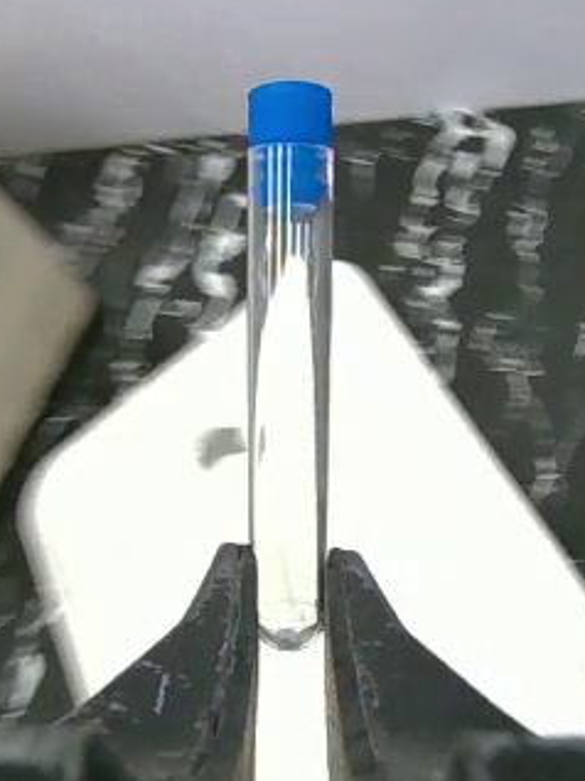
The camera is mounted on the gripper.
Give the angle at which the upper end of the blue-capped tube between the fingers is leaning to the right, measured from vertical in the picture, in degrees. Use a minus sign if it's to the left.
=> 1
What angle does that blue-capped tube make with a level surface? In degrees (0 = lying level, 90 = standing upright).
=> 26°
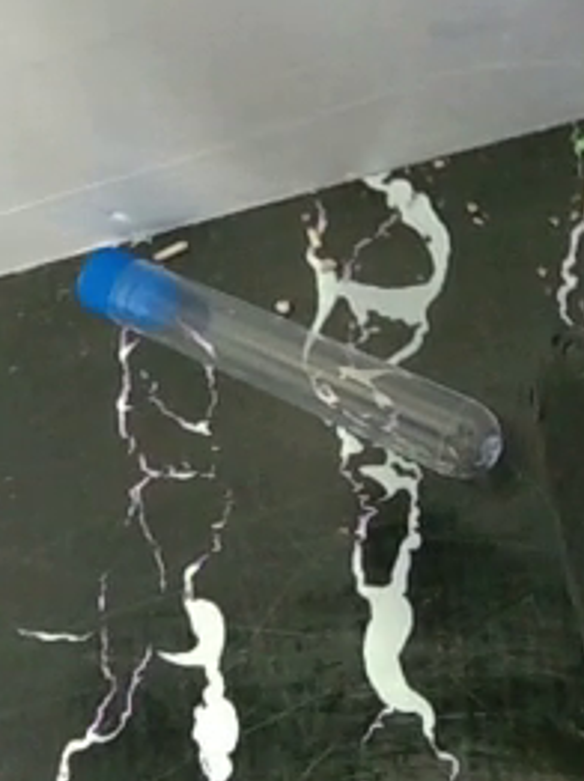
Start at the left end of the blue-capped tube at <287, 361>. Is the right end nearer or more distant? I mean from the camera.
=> Nearer
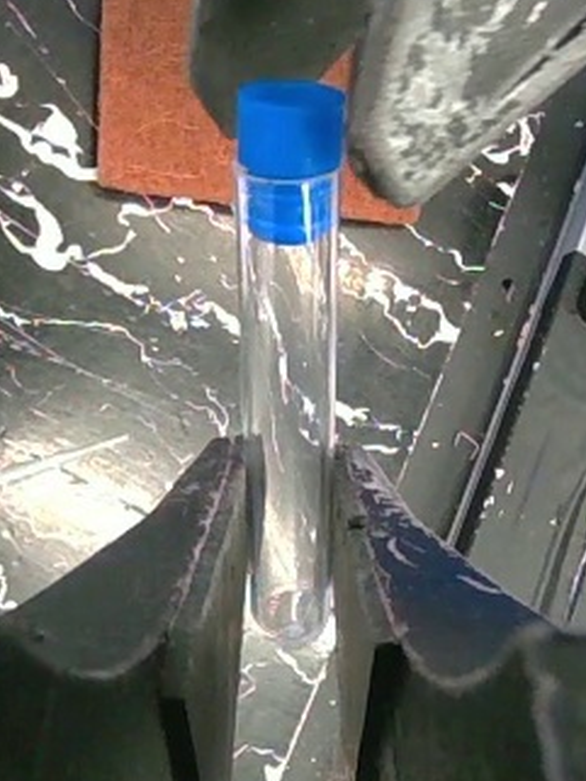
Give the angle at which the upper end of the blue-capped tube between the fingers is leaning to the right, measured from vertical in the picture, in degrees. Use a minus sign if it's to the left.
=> 0
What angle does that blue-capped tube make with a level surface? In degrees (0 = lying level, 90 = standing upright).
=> 41°
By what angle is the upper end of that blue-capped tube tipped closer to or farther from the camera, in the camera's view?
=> 39° closer
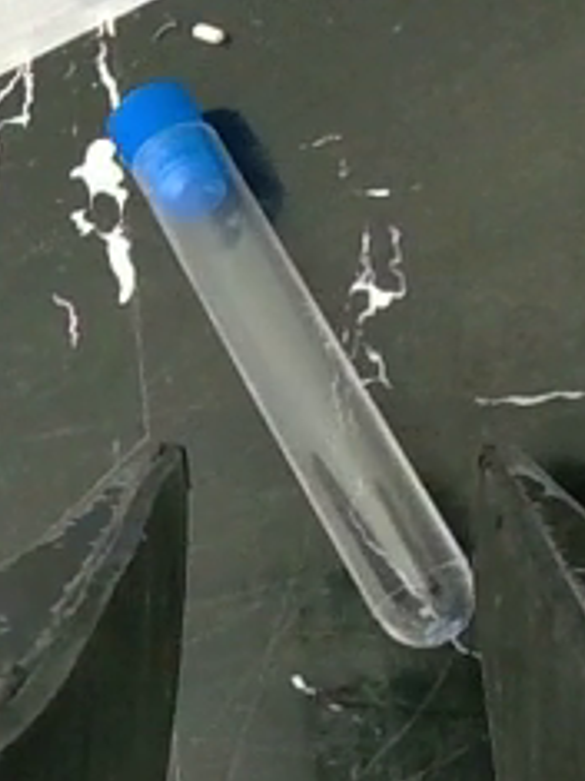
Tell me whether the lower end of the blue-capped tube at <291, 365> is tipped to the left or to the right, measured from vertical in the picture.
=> Right
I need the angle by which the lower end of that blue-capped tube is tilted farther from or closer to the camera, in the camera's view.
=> 21° closer
